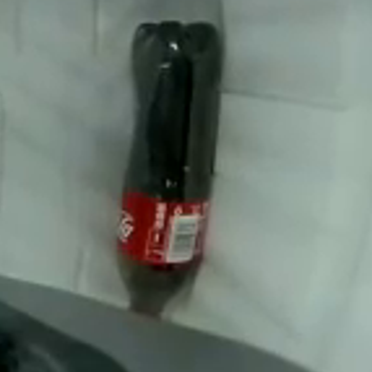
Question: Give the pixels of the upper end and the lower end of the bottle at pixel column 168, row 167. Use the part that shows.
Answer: column 173, row 22 and column 148, row 314

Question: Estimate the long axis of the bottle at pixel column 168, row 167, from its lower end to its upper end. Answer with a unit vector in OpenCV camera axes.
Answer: x=0.10, y=-0.97, z=-0.21

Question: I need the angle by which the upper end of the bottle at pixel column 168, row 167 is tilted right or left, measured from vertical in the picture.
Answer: Right by 5°.

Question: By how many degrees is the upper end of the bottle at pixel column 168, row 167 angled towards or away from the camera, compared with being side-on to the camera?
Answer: Towards by 11°.

